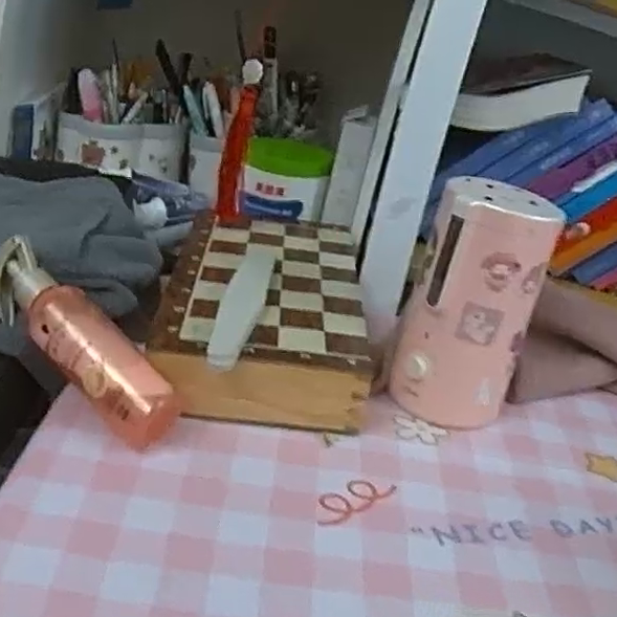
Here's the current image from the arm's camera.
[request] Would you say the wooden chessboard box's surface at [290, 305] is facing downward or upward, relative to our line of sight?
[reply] Up
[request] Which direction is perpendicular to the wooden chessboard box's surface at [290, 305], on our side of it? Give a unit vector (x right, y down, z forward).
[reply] x=0.16, y=-0.90, z=-0.41
